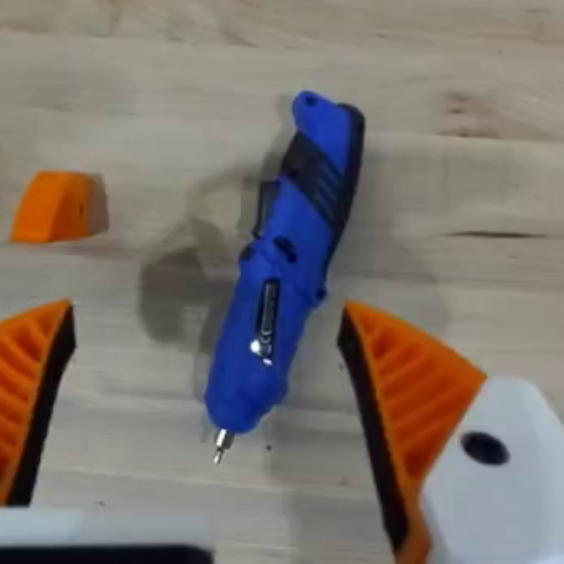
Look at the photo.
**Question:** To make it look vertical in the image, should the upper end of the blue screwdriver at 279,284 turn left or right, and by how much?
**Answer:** Turn it left by 20 degrees

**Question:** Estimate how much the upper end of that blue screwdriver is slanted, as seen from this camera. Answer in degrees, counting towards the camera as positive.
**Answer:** 3

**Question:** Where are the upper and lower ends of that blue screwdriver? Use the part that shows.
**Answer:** 345,102 and 215,462

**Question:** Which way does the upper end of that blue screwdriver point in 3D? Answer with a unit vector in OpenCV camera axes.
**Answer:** [0.33, -0.94, -0.04]

